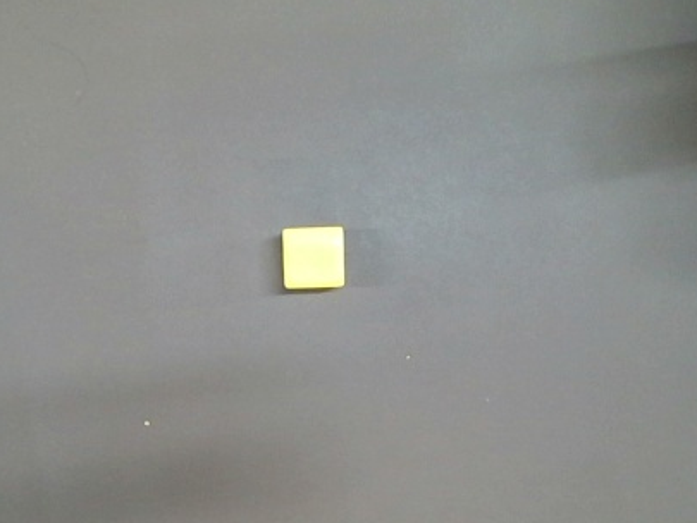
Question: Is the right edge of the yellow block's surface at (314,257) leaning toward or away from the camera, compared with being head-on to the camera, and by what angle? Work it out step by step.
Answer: Normal (right, down, forward): [0.08, -0.05, -1.00]
Result: away by 2°

